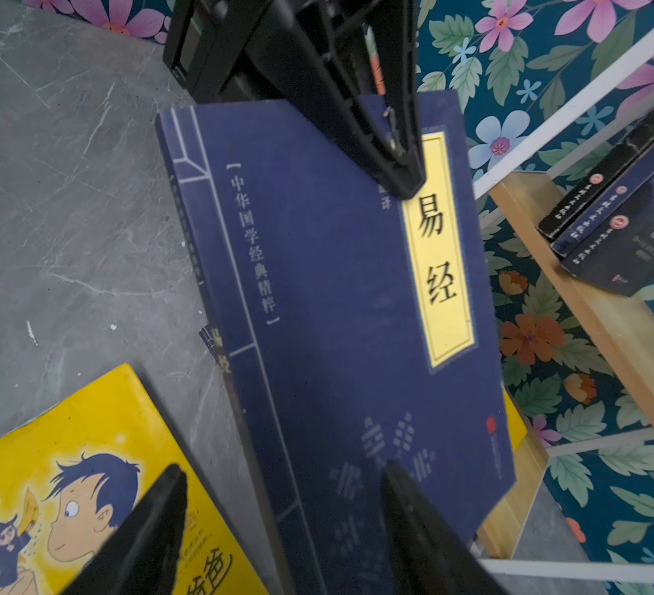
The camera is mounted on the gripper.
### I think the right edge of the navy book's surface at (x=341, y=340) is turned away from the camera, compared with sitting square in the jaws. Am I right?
Yes

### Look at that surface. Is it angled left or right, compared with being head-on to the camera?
Right

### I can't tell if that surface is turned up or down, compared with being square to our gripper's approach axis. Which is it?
Up

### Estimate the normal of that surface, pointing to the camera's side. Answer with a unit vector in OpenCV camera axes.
x=0.62, y=-0.06, z=-0.78

